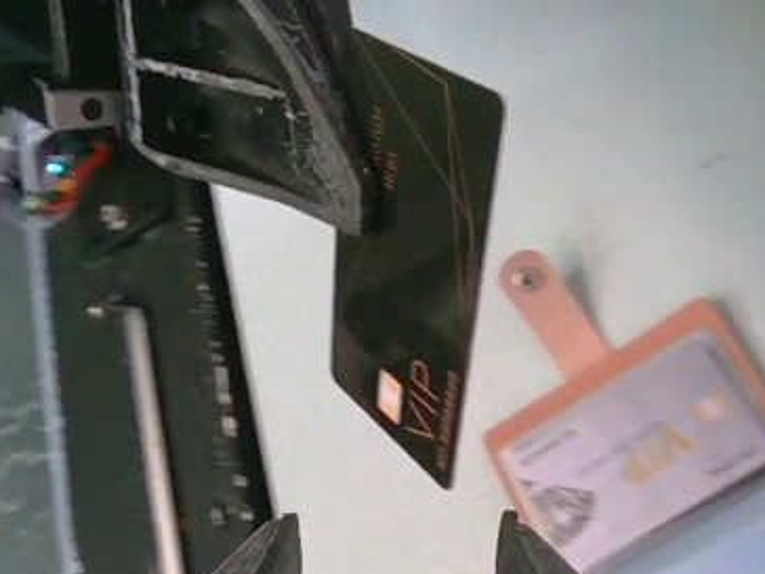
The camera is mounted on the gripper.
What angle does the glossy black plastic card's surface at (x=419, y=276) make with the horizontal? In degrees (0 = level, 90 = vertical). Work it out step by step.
Normal (right, down, forward): (-0.84, 0.16, -0.51)
Up: (-0.51, -0.33, -0.79)
Result: 39 degrees.

